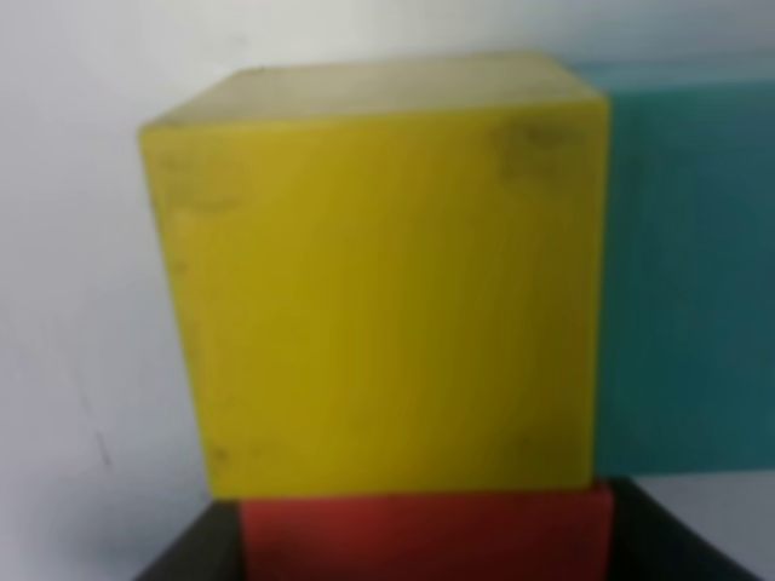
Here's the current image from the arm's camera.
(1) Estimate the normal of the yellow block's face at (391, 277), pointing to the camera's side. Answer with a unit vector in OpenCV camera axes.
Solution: [-0.04, 0.40, -0.91]
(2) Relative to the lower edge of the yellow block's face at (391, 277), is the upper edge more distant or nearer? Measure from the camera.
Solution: nearer
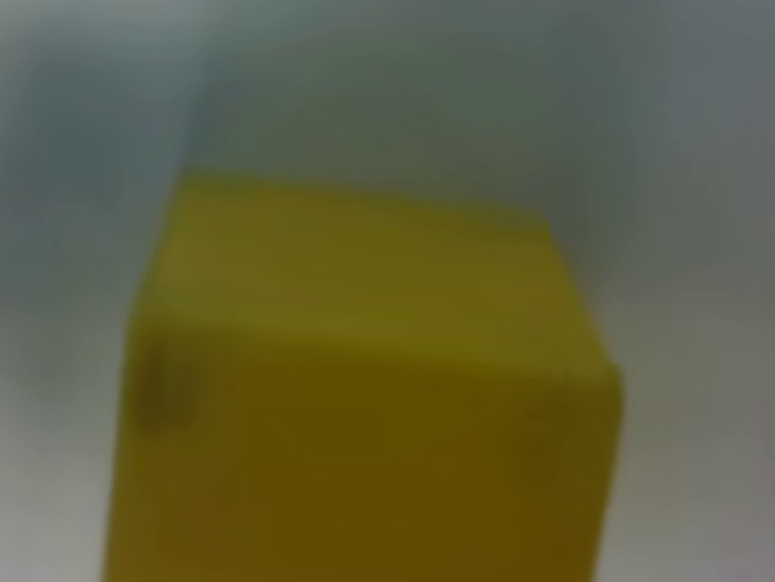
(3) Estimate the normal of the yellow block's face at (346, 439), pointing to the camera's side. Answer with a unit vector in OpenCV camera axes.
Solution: [0.07, 0.30, -0.95]
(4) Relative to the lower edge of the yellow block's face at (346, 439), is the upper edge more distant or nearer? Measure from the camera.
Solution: nearer
